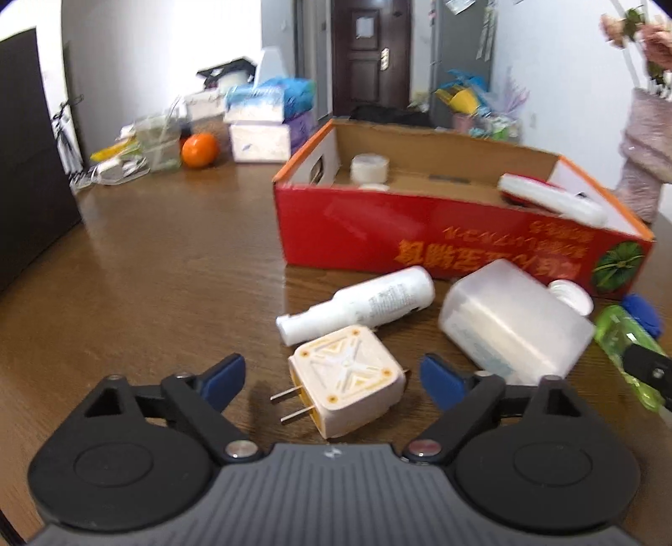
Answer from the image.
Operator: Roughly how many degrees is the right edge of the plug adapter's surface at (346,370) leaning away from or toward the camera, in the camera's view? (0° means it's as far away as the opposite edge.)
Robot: 0 degrees
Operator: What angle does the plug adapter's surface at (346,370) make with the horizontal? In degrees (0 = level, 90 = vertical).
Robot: 1 degree
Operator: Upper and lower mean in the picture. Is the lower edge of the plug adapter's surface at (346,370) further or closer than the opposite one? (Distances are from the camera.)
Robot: closer
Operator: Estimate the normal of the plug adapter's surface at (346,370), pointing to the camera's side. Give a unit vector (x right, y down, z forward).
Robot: x=-0.02, y=-0.78, z=-0.63
